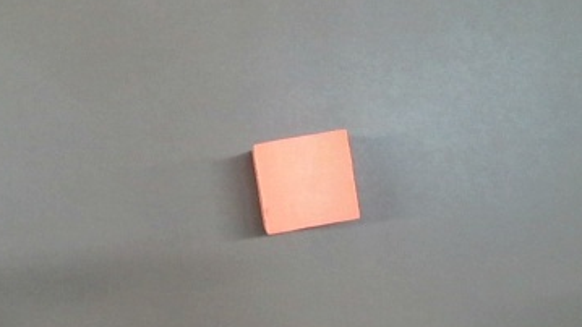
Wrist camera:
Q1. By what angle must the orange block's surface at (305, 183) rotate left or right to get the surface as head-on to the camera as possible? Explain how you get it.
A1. Normal (right, down, forward): x=0.05, y=-0.04, z=-1.00
Result: turn it left by 4 degrees

